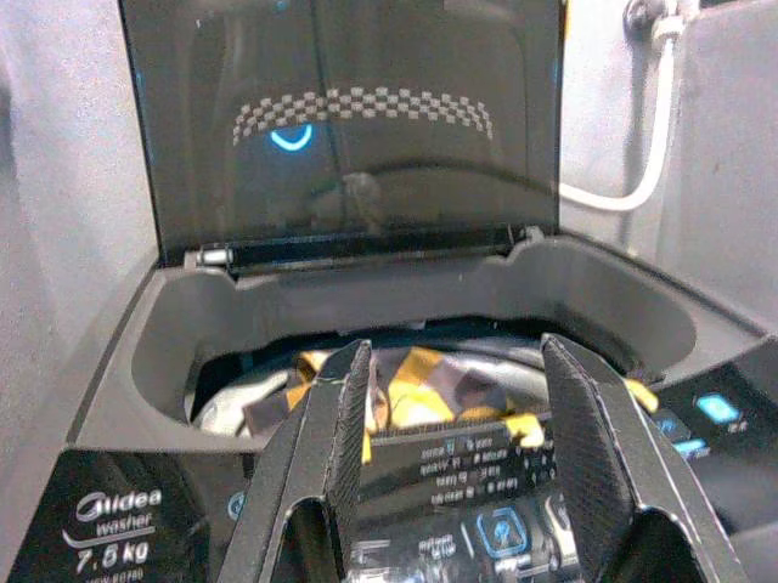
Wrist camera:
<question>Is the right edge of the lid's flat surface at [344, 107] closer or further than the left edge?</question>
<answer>Further</answer>
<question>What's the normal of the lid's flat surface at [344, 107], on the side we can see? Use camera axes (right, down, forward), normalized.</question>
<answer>[0.27, 0.37, -0.89]</answer>
